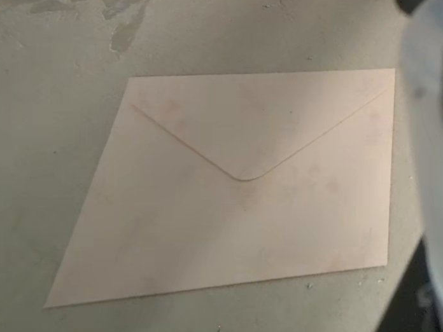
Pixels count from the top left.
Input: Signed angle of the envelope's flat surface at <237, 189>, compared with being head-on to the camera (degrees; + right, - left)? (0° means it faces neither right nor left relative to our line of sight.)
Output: -20
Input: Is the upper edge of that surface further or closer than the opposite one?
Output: further
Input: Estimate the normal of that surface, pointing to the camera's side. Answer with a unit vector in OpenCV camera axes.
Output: x=-0.35, y=-0.28, z=-0.90
